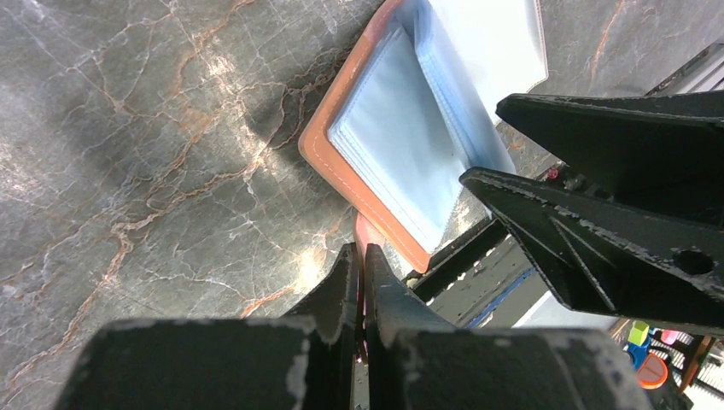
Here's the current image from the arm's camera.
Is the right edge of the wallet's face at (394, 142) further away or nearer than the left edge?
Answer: further away
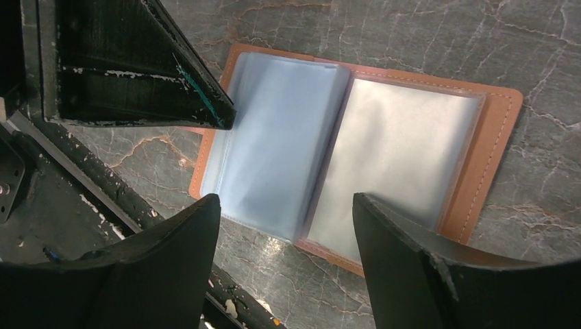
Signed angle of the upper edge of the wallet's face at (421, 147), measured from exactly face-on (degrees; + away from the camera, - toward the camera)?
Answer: 4
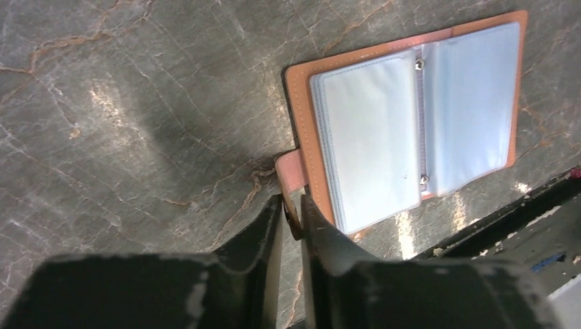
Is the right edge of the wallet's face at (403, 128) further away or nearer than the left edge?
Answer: further away
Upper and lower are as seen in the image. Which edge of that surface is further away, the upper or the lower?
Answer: lower
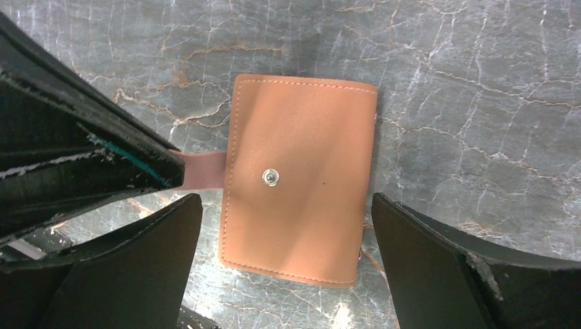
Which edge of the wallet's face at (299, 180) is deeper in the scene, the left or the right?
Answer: left
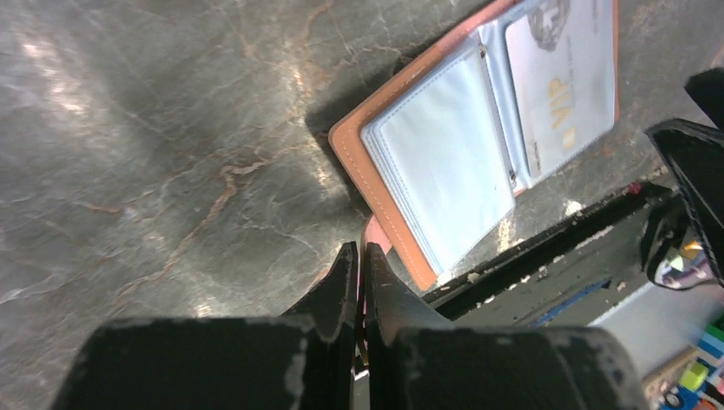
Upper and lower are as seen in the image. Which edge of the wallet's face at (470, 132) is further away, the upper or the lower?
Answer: lower
